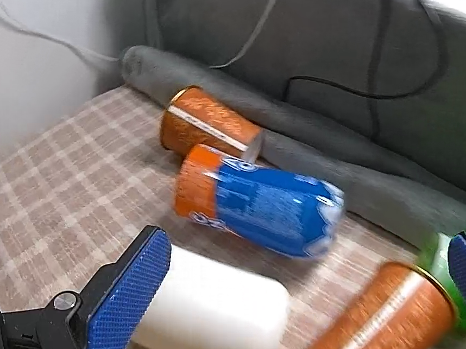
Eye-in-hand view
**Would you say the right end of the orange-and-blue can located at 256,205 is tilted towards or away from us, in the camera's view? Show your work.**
Ends: right 337,233; left 178,174
Axis, left to right (right, down, forward): (0.90, 0.33, -0.27)
Result: Towards.

